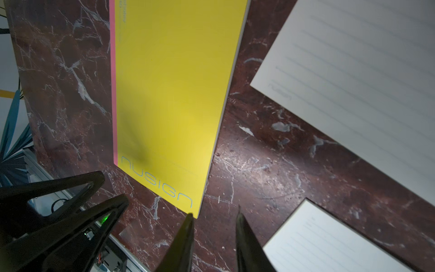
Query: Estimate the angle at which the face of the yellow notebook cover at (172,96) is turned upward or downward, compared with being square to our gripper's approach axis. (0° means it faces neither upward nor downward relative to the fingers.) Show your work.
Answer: Normal (right, down, forward): x=-0.41, y=0.26, z=-0.87
Fingers: x=-0.01, y=-0.46, z=0.89
Result: up by 10°
